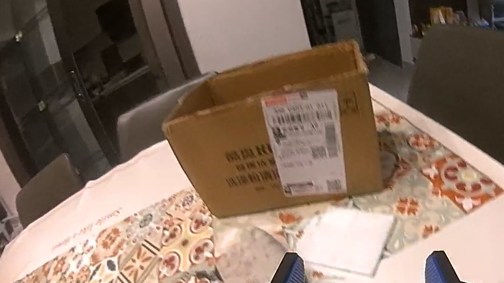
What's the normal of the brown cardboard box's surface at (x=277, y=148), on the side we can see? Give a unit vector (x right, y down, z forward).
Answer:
[-0.21, 0.54, -0.82]
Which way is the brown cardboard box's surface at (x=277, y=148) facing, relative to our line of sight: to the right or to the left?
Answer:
left
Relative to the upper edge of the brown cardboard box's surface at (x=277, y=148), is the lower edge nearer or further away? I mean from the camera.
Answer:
further away
